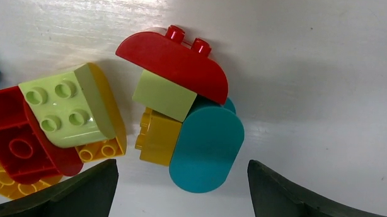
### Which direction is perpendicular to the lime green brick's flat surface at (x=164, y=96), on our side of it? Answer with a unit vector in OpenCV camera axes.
(0.01, 0.35, -0.94)

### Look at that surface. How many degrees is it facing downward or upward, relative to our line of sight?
Down by 18°.

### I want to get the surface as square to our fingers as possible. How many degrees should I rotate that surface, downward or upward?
Turn it down by 24°.

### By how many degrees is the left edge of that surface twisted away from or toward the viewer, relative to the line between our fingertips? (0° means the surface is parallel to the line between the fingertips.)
0°.

